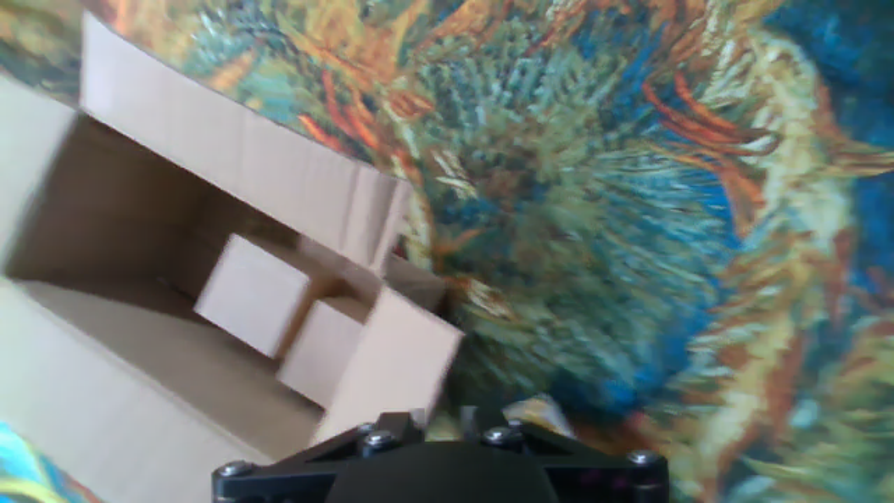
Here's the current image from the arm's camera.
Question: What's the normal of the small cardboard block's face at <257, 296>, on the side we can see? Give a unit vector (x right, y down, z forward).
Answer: (-0.18, -0.07, -0.98)

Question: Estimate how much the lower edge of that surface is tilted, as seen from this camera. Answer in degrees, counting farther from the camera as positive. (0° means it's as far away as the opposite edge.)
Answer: 0

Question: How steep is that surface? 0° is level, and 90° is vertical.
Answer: 1 degree

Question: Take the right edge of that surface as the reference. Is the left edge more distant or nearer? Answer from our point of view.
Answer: more distant

